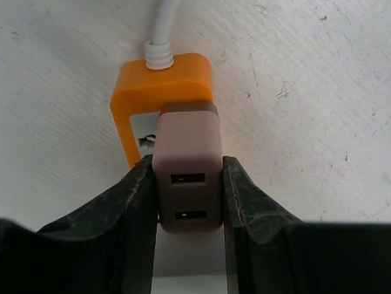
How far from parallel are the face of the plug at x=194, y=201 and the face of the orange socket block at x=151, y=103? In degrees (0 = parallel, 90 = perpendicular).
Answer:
5 deg
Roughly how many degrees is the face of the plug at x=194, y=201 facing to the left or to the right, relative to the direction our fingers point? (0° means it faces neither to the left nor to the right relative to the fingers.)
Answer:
2 deg right
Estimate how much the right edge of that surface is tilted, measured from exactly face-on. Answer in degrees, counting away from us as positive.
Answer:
-1
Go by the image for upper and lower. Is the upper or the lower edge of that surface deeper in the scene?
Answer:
lower
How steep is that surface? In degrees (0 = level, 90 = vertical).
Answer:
6 deg
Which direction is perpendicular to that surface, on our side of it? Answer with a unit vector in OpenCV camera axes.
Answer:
(-0.01, 0.52, -0.85)
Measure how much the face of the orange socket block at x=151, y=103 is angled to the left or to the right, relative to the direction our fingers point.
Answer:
3 deg right
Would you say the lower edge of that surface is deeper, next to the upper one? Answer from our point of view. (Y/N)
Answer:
Y
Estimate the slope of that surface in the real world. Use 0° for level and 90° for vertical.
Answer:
2 deg
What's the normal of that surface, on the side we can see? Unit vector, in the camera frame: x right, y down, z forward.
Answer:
(0.02, 0.58, -0.81)
